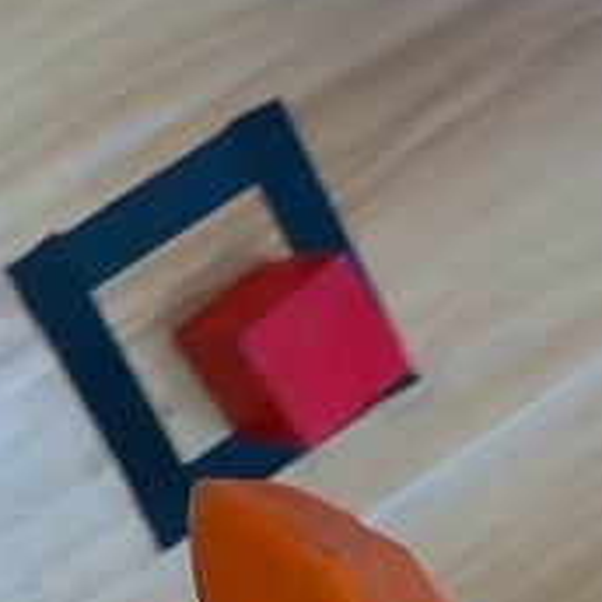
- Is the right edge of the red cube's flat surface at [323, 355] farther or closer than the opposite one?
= Farther
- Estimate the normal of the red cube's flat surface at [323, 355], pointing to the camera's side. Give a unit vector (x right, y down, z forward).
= (0.53, -0.01, -0.84)
